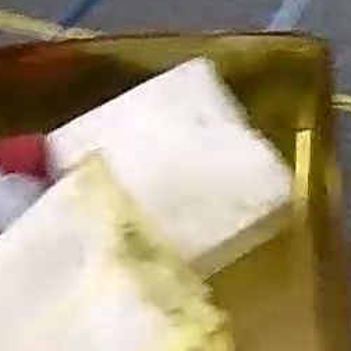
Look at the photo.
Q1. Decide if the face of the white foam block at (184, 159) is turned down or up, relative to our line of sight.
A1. Up

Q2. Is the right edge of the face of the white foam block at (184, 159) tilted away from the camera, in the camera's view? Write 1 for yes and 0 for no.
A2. 1

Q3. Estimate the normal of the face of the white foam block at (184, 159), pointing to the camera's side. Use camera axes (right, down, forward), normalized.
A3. [0.21, -0.65, -0.73]

